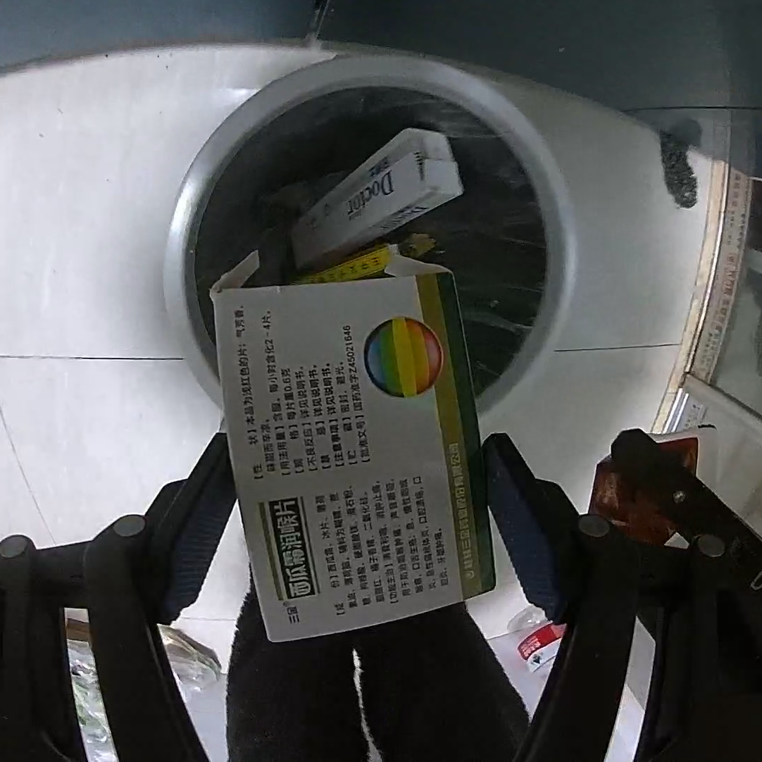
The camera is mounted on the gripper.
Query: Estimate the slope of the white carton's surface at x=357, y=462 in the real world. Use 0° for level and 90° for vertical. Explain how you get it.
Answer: Normal (right, down, forward): (0.24, -0.09, -0.97)
Up: (0.25, 0.47, -0.85)
Result: 33°
